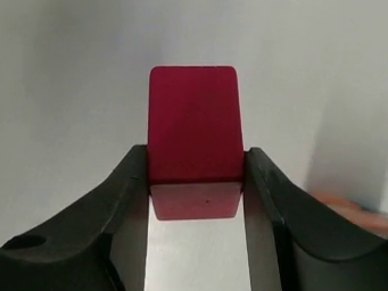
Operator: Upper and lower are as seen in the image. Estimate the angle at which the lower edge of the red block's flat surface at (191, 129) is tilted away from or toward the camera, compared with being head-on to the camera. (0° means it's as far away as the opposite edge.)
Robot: 26 degrees toward
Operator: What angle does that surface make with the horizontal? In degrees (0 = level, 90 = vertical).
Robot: 31 degrees
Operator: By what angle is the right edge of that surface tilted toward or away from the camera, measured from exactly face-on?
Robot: 1 degree away
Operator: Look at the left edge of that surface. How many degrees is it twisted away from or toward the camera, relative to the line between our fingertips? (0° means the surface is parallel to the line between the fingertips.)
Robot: 3 degrees toward
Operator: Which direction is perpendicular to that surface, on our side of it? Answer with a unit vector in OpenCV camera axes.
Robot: [0.03, -0.40, -0.92]
